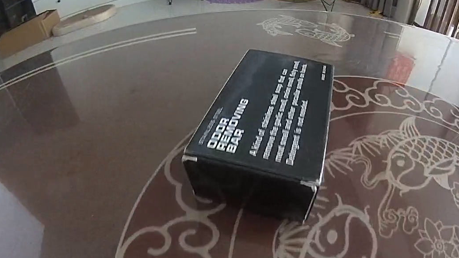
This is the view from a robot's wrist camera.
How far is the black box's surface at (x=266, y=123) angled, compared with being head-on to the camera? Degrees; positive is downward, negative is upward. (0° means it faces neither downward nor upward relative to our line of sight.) -49
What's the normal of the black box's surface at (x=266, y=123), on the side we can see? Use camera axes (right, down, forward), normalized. (-0.06, -0.74, -0.67)
